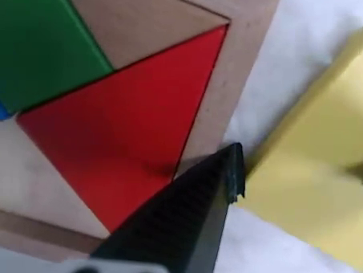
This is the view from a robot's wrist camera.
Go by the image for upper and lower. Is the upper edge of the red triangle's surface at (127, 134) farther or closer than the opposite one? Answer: closer
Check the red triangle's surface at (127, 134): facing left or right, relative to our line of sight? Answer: left
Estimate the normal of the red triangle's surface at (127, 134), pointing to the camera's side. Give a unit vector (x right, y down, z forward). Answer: [-0.22, 0.52, -0.83]
